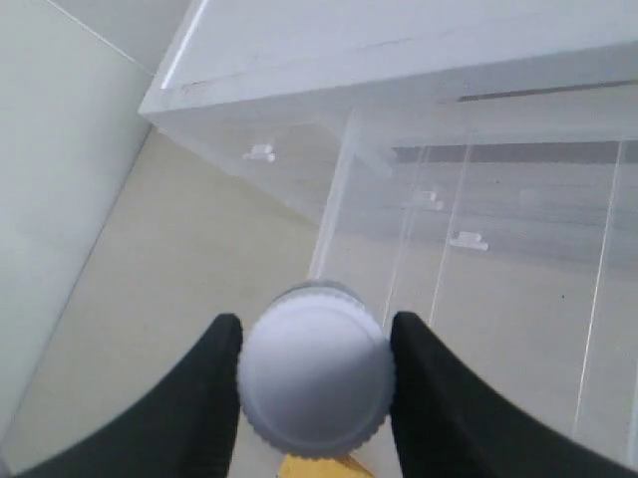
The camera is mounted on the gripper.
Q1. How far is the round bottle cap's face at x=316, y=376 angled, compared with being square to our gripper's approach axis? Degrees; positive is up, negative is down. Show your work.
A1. Normal (right, down, forward): x=0.00, y=0.11, z=-0.99
Fingers: x=-0.01, y=-0.39, z=0.92
Result: 17

